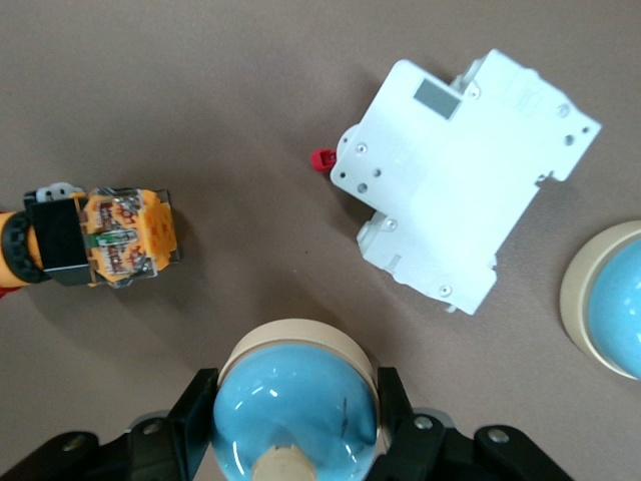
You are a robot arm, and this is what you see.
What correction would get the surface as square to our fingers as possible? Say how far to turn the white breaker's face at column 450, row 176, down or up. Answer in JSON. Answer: {"turn": "up", "degrees": 2}
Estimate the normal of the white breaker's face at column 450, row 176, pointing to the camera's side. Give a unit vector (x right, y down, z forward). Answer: x=-0.04, y=0.14, z=-0.99
